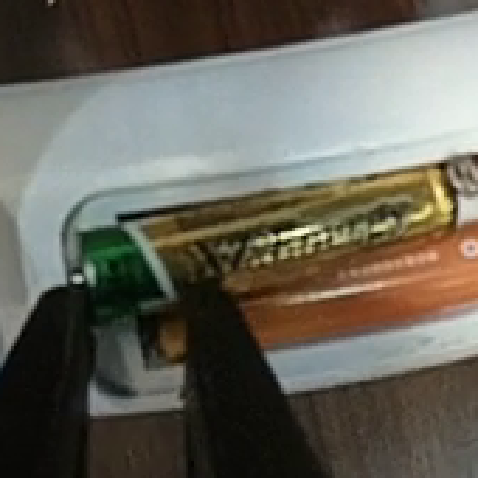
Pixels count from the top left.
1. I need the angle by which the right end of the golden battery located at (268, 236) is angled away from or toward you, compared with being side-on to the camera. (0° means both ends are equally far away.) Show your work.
Ends: right (451, 189); left (82, 274)
Axis, left to right (right, down, forward): x=0.97, y=-0.21, z=0.07
Result: 6° away from me
